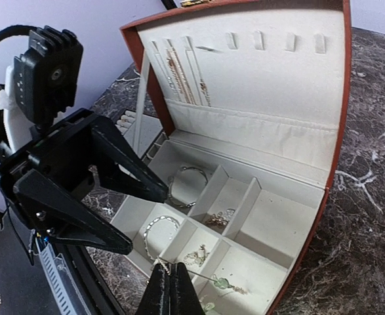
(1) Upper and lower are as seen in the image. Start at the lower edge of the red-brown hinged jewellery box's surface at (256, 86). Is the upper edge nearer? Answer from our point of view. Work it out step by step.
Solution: Normal (right, down, forward): x=-0.59, y=0.65, z=-0.49
Result: Yep
